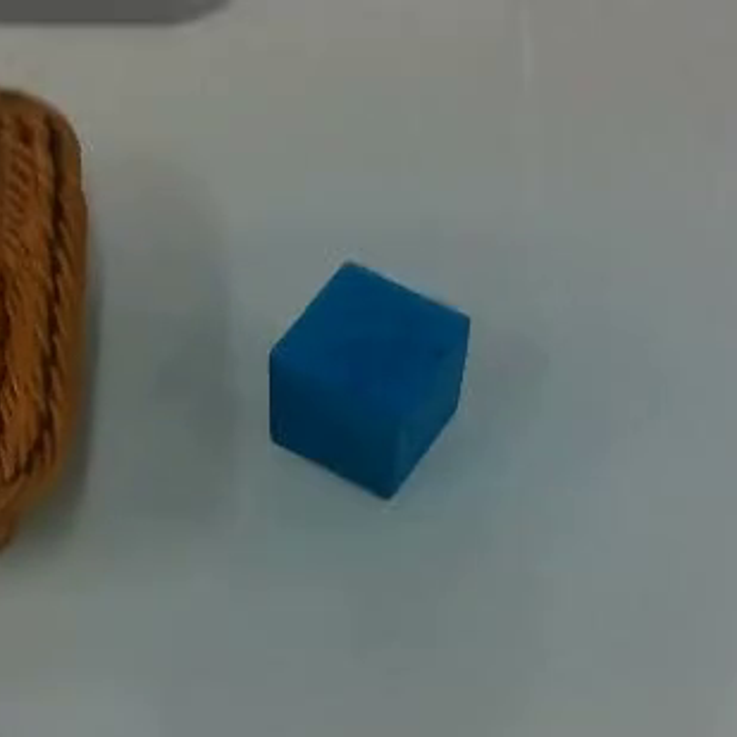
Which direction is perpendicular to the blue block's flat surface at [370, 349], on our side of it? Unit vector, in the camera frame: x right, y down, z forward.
(0.04, -0.63, -0.77)
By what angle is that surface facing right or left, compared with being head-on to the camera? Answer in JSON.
{"direction": "right", "degrees": 3}
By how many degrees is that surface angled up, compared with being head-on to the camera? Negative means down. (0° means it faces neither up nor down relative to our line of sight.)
40
